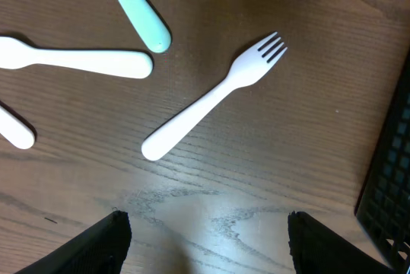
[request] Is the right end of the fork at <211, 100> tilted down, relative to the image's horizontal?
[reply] no
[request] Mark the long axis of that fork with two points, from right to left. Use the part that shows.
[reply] <282, 40> and <144, 155>
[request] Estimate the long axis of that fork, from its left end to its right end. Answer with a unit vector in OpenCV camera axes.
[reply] [0.76, -0.61, -0.23]
